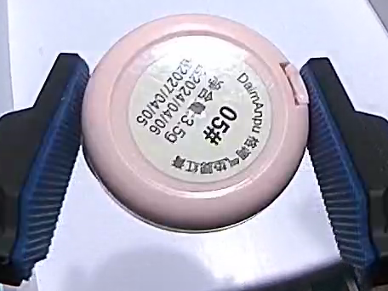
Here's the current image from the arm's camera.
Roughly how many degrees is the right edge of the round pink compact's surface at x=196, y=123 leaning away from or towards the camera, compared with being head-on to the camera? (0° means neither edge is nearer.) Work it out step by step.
Normal (right, down, forward): x=0.04, y=-0.22, z=-0.98
Result: Away from the camera by 3 deg.

